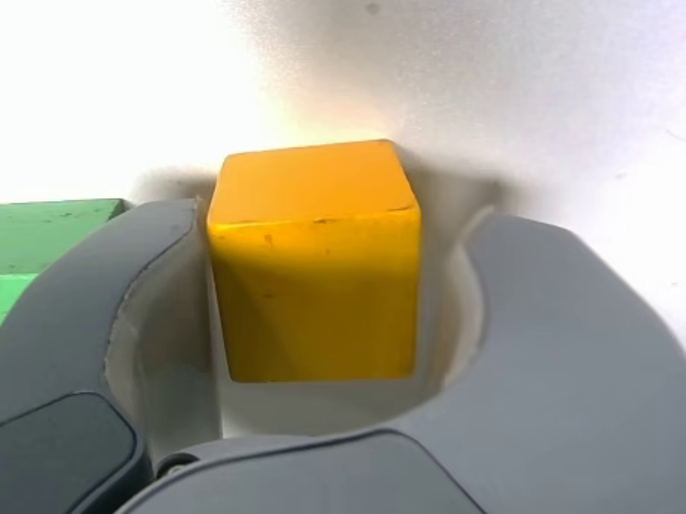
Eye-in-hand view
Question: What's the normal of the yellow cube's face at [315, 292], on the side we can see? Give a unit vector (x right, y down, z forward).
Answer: [0.10, 0.47, -0.88]

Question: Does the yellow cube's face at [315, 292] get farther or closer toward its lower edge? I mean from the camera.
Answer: farther

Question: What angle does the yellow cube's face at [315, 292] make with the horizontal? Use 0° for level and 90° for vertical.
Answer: 2 deg

